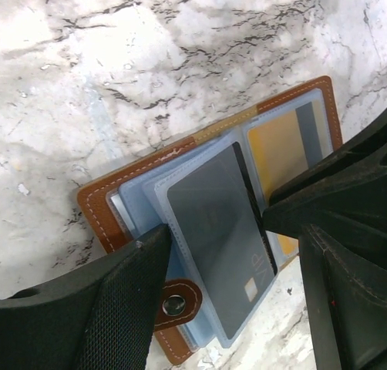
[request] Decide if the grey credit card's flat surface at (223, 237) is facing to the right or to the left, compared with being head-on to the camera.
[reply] to the right
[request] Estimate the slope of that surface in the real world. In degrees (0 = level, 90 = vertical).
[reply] 12°
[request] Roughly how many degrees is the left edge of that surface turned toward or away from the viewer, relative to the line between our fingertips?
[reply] toward the viewer by 45°
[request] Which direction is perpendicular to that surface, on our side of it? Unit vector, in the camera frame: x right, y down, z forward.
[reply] x=0.59, y=0.01, z=-0.80
